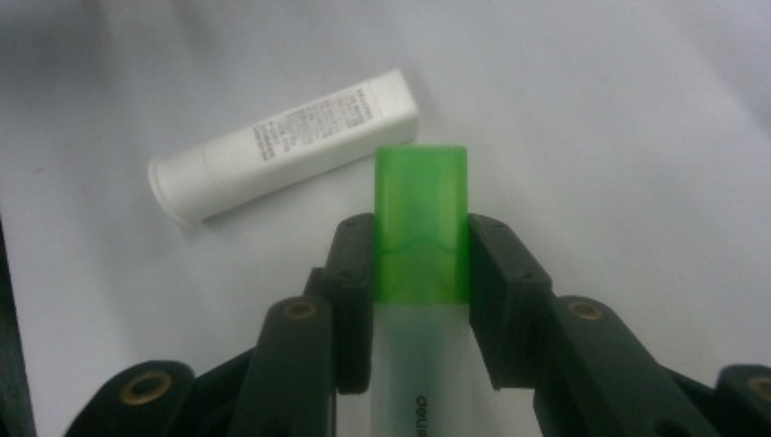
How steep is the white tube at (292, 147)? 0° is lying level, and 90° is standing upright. 1 degree.
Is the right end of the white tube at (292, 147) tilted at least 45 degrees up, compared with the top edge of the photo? No.
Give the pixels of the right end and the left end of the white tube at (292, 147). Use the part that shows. (413, 98) and (159, 201)
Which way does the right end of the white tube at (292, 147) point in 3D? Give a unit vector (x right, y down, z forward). x=0.92, y=-0.38, z=0.02
